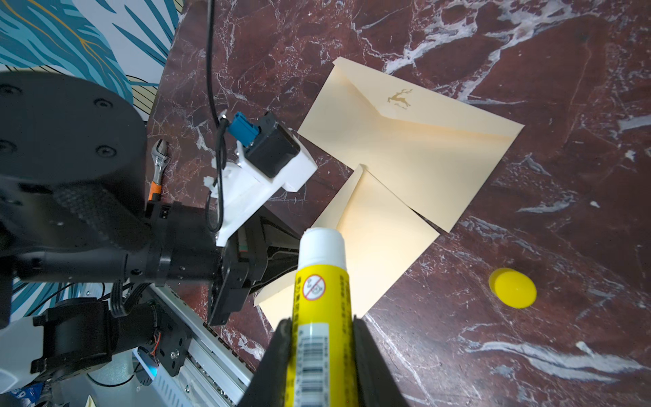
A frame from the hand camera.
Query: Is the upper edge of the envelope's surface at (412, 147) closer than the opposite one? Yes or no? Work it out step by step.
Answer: Normal (right, down, forward): [-0.45, -0.13, -0.88]
Result: no
